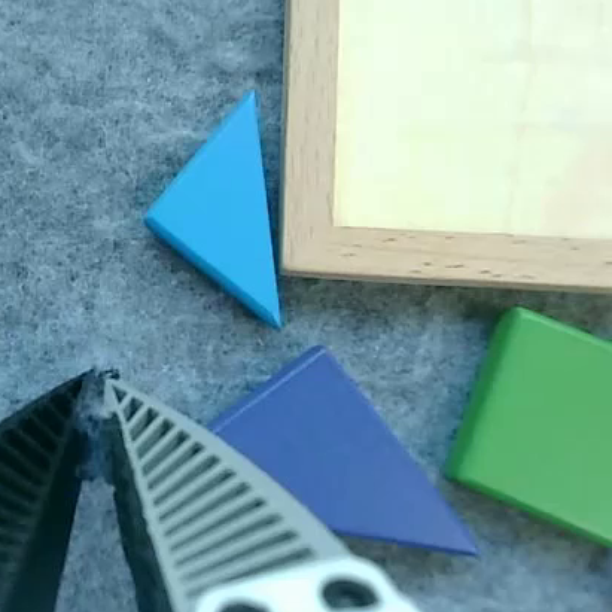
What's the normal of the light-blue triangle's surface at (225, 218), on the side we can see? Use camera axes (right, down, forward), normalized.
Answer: (0.16, -0.11, -0.98)
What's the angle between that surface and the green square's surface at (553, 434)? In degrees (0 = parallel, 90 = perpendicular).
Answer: 3°
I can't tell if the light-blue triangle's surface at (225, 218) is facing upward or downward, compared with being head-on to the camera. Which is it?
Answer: upward
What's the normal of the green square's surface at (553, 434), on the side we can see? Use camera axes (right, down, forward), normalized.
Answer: (0.11, -0.15, -0.98)
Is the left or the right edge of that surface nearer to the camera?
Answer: the left edge
